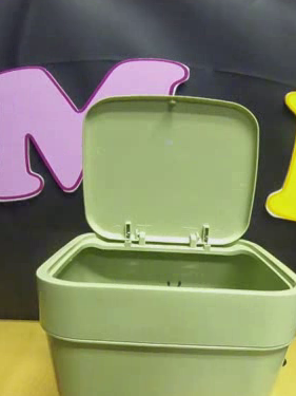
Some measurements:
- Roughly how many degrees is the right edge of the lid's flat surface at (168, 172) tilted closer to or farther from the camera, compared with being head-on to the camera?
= Farther by 3 degrees
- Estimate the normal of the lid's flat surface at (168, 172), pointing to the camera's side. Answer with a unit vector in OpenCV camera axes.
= x=0.00, y=0.10, z=-0.99
